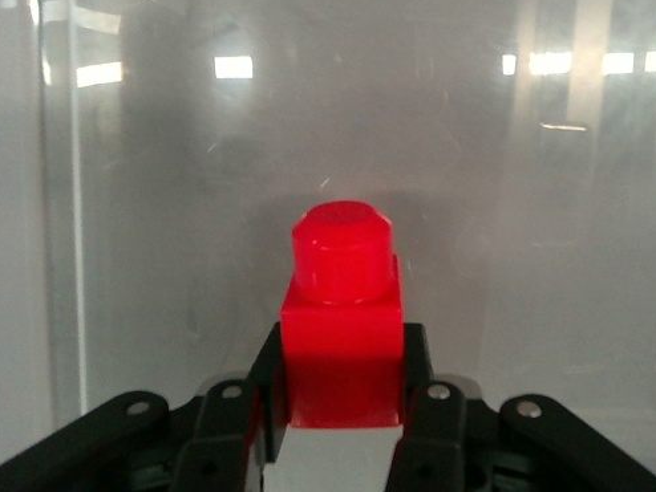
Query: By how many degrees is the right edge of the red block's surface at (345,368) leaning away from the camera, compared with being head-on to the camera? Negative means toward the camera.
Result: -4
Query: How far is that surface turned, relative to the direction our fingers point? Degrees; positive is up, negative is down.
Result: -3
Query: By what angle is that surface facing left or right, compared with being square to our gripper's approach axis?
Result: 0°
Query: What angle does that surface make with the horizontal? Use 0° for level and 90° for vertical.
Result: 1°
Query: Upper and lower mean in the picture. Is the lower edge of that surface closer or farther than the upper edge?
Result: farther
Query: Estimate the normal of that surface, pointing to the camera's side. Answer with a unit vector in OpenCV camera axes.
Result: x=-0.10, y=0.27, z=-0.96
